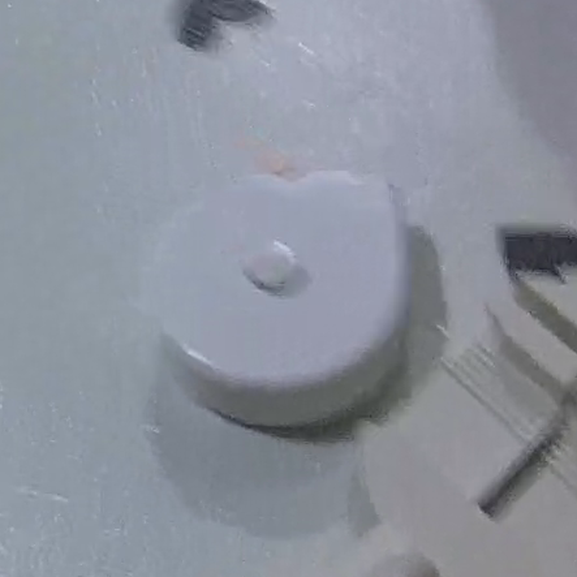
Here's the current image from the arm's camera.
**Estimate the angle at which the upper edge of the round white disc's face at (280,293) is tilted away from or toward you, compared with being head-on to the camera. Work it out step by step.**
Normal (right, down, forward): (-0.05, -0.60, -0.80)
Result: 37° away from me.

